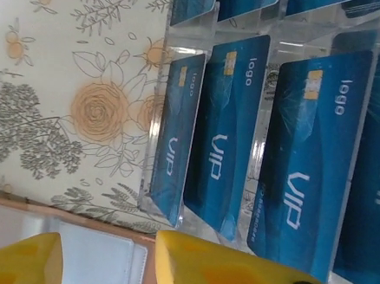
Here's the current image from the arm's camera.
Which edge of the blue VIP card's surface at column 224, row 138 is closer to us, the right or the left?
The right edge
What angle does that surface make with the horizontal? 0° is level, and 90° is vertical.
58 degrees
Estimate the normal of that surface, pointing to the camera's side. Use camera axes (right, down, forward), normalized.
x=-0.87, y=-0.08, z=-0.49
